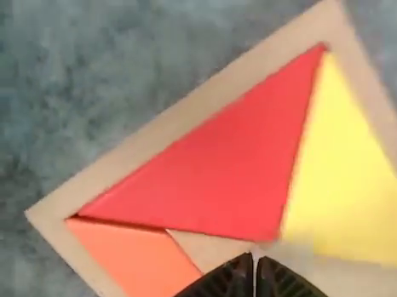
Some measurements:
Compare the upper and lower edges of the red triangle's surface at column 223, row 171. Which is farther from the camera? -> the lower edge
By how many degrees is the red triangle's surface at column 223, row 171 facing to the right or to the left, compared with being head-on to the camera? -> 3 deg to the left
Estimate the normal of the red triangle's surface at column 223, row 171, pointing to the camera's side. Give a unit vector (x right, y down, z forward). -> (-0.11, 0.10, -0.99)
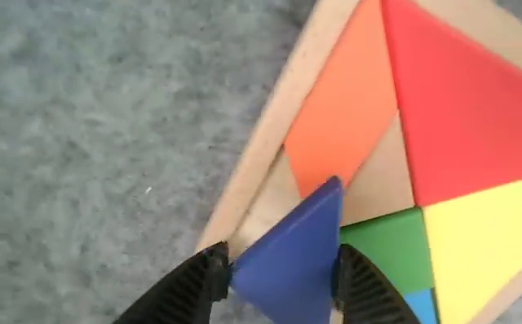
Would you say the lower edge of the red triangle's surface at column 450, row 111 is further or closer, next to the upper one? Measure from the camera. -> further
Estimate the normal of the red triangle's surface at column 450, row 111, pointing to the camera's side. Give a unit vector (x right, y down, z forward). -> (0.07, 0.37, -0.92)
